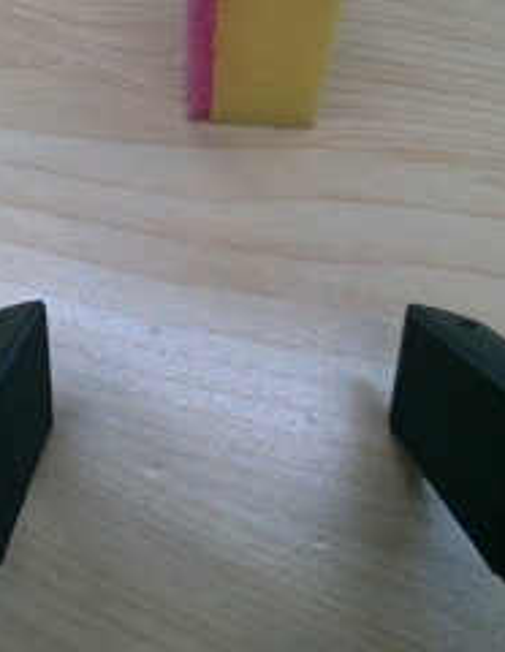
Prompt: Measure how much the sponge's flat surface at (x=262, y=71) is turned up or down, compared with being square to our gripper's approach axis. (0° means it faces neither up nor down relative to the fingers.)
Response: Down by 44 degrees

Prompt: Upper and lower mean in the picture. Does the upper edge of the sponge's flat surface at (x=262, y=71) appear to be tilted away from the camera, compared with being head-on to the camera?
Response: No

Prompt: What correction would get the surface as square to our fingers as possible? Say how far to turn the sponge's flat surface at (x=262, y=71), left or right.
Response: Turn it right by 6 degrees

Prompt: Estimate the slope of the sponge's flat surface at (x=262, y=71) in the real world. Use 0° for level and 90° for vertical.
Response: 89 degrees

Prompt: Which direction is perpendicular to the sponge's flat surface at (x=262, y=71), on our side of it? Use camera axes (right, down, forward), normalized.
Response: x=-0.02, y=0.88, z=-0.47

